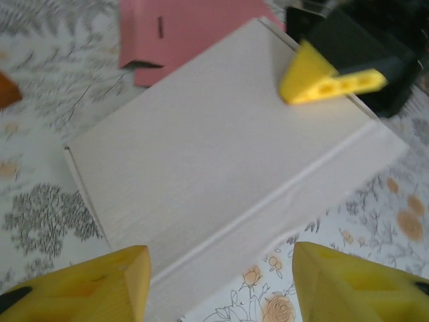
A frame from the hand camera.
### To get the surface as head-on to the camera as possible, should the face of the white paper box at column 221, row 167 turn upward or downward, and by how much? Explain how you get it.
Normal (right, down, forward): (-0.16, -0.41, -0.90)
Result: Turn it downward by 23°.

